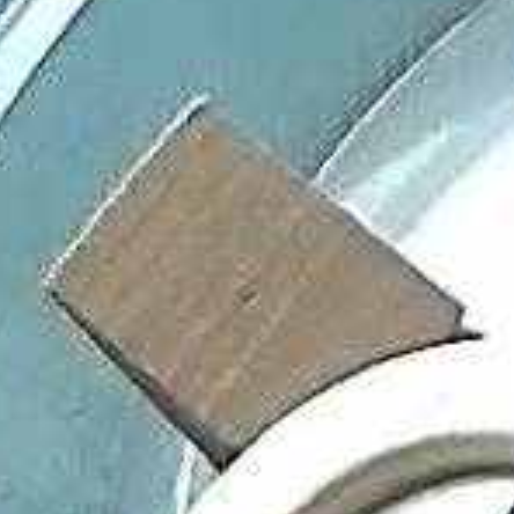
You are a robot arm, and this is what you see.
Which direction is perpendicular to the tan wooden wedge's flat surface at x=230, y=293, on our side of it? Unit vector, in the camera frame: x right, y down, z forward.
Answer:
(-0.09, -0.33, -0.94)
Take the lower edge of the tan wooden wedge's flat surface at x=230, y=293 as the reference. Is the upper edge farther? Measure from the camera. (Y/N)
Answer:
Y
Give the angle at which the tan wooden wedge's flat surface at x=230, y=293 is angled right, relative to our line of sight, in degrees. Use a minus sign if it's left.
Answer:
-6
